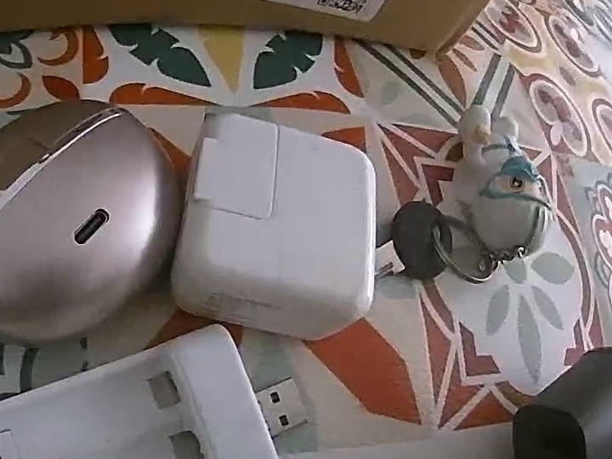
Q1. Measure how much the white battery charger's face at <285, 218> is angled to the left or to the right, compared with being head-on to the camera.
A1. 21 degrees to the right

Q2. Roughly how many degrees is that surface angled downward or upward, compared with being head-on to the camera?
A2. 24 degrees upward

